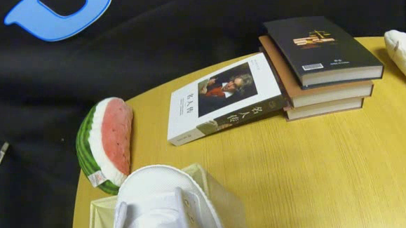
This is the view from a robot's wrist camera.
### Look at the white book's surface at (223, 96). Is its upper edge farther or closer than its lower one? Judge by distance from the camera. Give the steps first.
Normal (right, down, forward): [-0.56, -0.55, -0.62]
Result: Farther.

